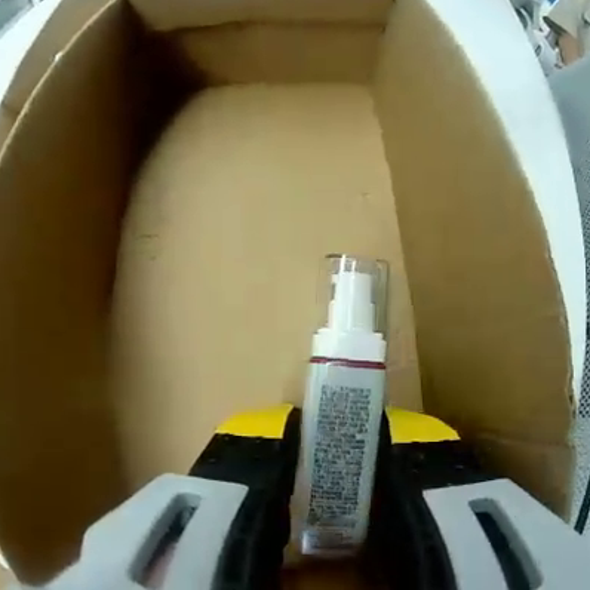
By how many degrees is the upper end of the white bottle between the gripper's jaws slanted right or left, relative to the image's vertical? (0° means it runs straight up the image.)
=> 7 degrees right
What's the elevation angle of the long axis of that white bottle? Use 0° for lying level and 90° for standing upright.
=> 11 degrees
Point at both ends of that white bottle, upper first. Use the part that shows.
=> x=360, y=257 and x=322, y=557
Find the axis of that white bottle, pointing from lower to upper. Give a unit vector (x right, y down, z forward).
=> (0.19, -0.90, 0.40)
